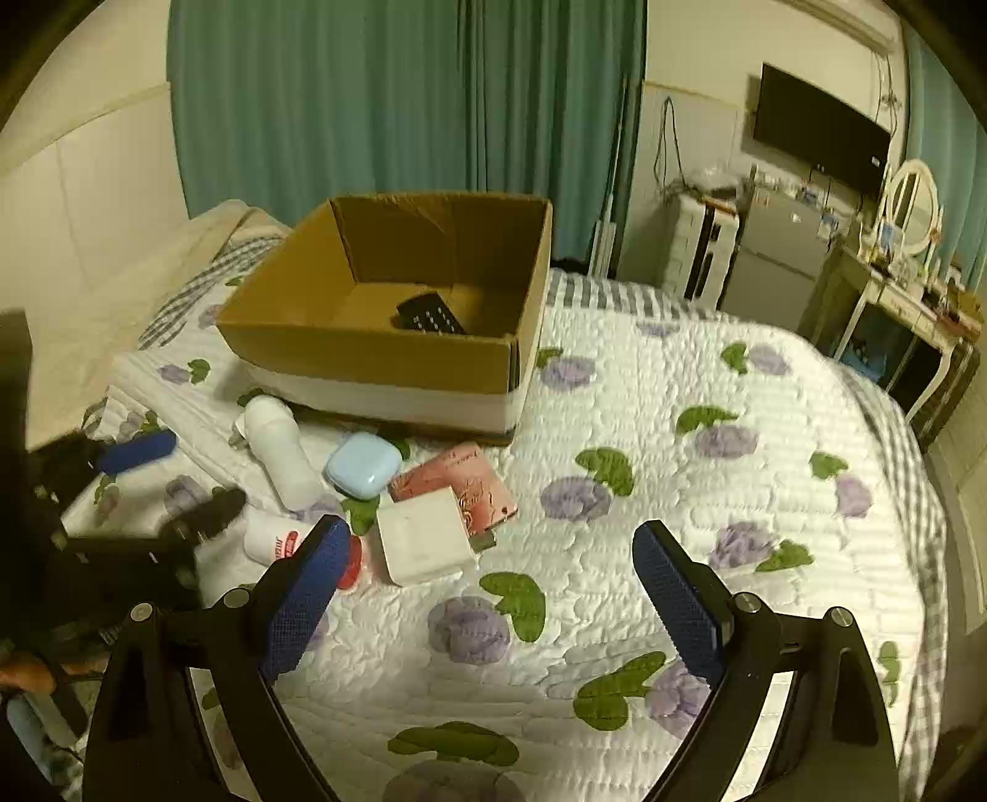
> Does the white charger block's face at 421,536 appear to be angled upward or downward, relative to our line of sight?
up
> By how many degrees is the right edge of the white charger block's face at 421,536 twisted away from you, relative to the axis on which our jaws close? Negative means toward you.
-3
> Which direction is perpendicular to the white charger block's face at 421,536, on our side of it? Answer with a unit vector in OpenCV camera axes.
x=-0.05, y=-0.53, z=-0.85
